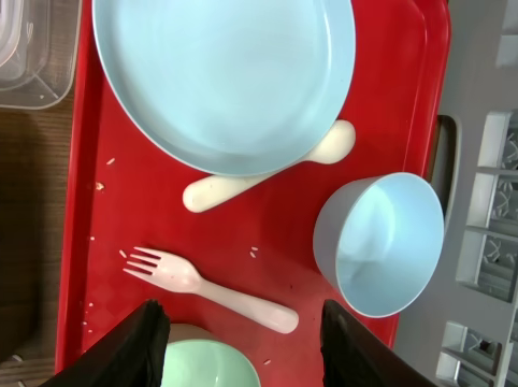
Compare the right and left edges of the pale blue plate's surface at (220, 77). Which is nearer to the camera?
the left edge

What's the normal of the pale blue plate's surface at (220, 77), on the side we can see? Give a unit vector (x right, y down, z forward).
[0.45, 0.15, -0.88]

